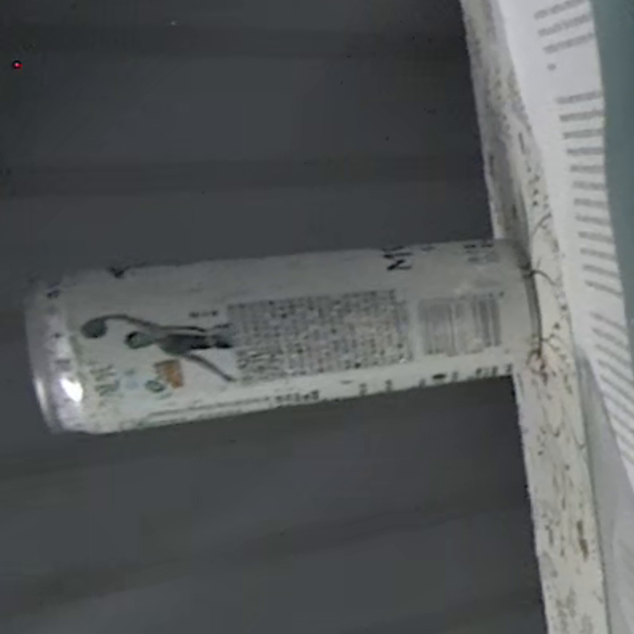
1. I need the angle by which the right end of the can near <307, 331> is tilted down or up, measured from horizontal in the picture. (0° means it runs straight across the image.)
7 degrees up
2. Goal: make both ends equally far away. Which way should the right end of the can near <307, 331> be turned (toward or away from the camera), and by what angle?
Turn it 2 degrees toward the camera
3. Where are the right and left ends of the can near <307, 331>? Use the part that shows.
<529, 303> and <29, 366>
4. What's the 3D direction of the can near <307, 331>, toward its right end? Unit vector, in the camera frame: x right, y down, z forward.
x=0.99, y=-0.15, z=0.04
